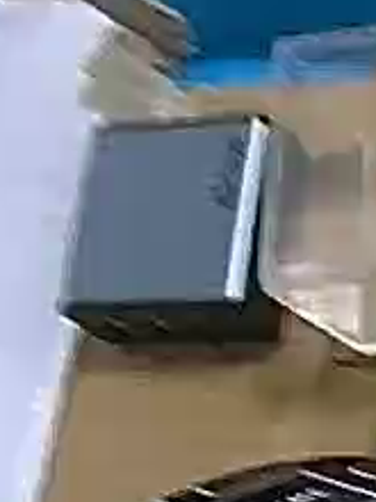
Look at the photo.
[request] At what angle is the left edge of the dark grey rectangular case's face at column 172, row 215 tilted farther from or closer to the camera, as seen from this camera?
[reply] farther by 30 degrees
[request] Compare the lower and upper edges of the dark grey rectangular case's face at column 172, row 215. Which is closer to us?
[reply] lower
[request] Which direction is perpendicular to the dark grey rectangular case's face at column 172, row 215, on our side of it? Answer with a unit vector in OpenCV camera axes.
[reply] x=-0.45, y=-0.36, z=-0.81
